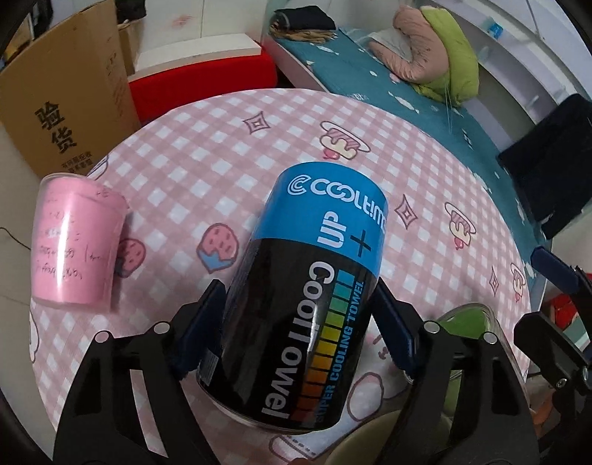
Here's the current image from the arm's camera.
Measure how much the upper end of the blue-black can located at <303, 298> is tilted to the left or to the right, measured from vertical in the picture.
17° to the right

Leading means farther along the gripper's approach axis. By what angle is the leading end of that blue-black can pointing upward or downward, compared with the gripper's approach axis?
46° upward

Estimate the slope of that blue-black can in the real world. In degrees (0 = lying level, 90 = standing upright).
0°

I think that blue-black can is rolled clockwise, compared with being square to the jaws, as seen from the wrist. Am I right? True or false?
true

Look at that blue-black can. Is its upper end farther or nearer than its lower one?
farther

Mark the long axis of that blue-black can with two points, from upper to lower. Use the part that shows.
<339, 164> and <260, 427>

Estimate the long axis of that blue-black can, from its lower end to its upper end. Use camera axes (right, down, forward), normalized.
(0.28, -0.86, 0.43)

